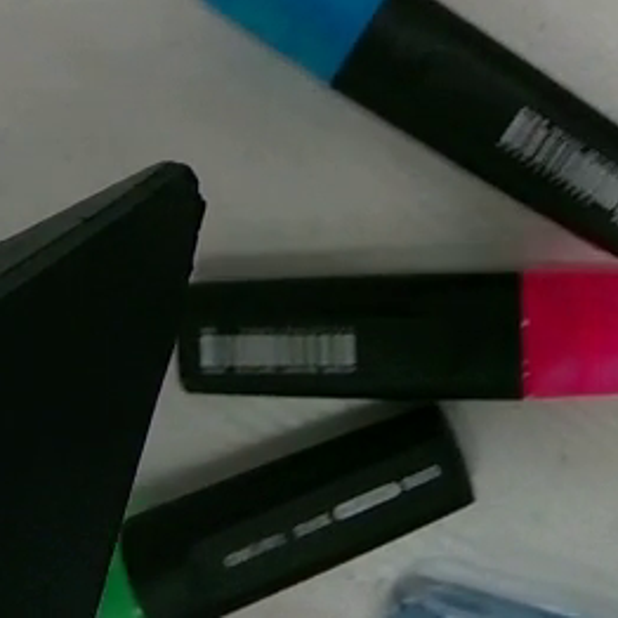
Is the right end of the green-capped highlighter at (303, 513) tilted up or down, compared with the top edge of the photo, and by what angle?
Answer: 20° up
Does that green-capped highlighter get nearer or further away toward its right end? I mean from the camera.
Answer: nearer
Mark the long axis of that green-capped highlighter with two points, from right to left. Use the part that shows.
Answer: (463, 454) and (126, 579)
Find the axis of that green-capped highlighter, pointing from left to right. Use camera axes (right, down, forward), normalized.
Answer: x=0.93, y=-0.31, z=-0.20
